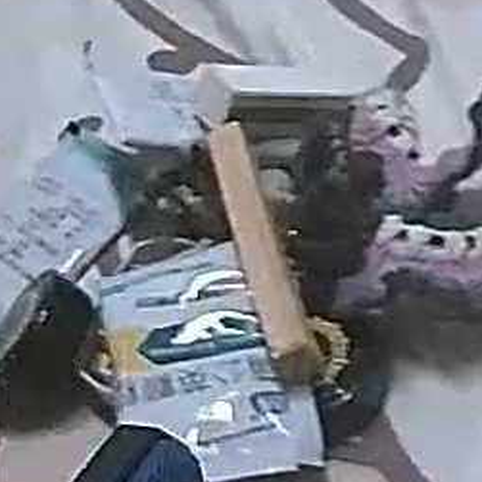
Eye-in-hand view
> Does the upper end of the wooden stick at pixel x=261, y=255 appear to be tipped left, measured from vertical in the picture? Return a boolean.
True
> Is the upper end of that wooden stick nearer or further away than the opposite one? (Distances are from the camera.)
Further away
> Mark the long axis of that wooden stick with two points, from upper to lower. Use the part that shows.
x=221, y=123 and x=305, y=386
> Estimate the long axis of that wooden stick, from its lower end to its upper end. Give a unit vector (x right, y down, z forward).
x=-0.23, y=-0.74, z=0.63
